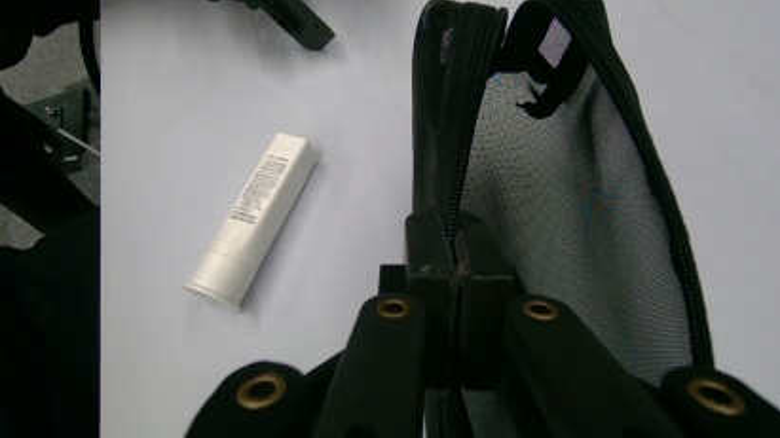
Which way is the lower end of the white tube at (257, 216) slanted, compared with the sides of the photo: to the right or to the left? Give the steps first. Ends: lower (210, 301); upper (301, 137)
Result: To the left.
